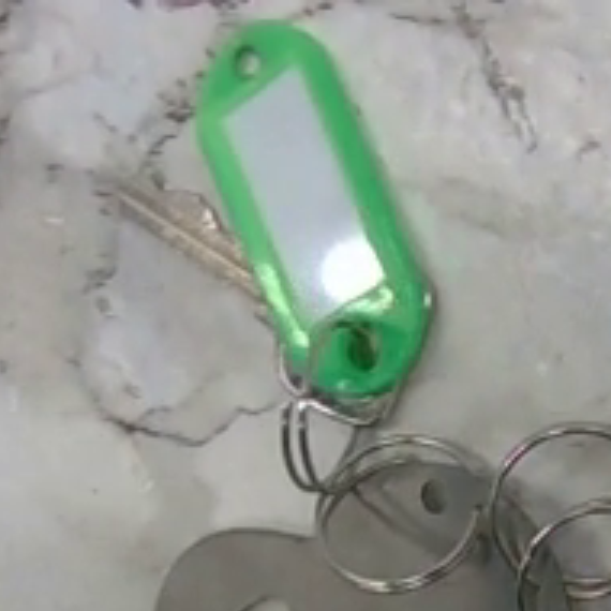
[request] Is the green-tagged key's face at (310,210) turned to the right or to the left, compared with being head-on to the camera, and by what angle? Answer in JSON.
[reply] {"direction": "left", "degrees": 34}
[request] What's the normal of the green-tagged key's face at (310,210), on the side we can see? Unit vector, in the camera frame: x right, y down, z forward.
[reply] x=-0.57, y=-0.03, z=-0.82
